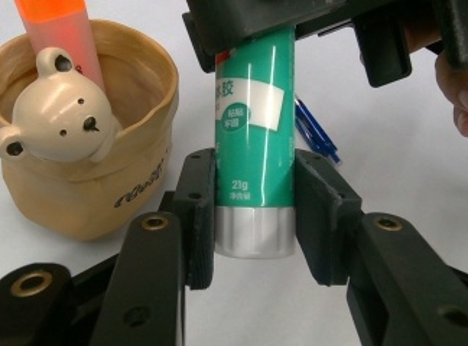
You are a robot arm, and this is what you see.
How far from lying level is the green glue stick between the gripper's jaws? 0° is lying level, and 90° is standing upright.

34 degrees.

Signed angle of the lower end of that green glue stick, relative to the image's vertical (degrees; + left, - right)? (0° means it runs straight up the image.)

2

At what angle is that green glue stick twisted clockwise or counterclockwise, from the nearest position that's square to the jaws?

Clockwise by 1 degree.

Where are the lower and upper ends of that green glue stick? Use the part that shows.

(252, 258) and (258, 27)

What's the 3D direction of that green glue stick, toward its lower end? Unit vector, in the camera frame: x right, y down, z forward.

[-0.02, 1.00, 0.07]

